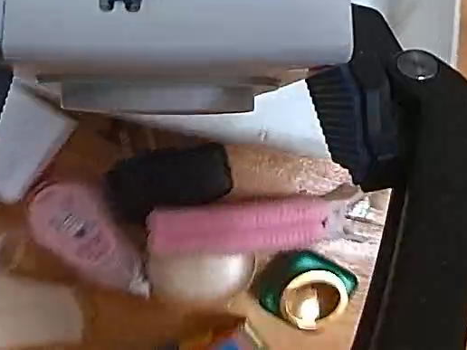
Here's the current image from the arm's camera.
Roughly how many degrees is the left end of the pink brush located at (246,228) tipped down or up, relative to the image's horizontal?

Down by 5°

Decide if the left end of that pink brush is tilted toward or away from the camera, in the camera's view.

Toward

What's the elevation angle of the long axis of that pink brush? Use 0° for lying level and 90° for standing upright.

16°

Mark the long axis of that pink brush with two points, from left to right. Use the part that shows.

(147,232) and (345,215)

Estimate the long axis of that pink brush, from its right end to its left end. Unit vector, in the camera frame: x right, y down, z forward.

x=-0.96, y=0.04, z=-0.27

